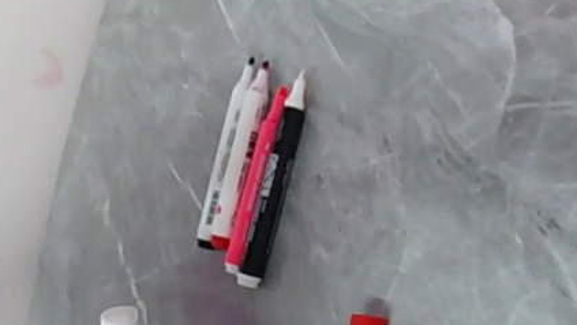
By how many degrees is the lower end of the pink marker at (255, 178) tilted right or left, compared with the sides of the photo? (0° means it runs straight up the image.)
16 deg left
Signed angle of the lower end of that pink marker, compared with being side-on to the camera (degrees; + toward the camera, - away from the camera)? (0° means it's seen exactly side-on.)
6
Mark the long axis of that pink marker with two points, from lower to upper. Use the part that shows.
(229, 272) and (281, 85)
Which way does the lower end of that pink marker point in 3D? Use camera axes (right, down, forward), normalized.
x=-0.26, y=0.95, z=-0.15
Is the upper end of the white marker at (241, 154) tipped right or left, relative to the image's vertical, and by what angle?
15 deg right
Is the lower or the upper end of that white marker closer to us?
The lower end
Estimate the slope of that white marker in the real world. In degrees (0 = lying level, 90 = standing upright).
1 deg
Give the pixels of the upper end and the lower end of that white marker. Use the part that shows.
(266, 61) and (215, 248)
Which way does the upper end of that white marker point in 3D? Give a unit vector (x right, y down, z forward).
x=0.26, y=-0.95, z=0.16
